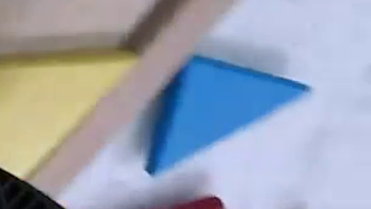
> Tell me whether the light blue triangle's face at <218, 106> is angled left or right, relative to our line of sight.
right
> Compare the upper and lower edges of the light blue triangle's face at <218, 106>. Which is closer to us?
upper
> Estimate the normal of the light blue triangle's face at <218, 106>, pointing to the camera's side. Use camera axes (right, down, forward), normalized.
x=0.39, y=0.35, z=-0.85
